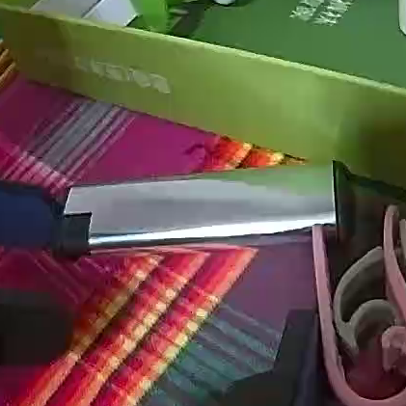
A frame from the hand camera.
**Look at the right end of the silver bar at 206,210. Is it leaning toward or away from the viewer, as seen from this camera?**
Toward.

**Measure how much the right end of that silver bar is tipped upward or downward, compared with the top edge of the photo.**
Up by 5°.

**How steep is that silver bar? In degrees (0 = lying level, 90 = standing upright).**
1°.

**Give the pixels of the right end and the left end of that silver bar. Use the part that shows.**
348,198 and 64,222

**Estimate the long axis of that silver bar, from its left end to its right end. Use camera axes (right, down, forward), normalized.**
[0.97, -0.08, -0.25]

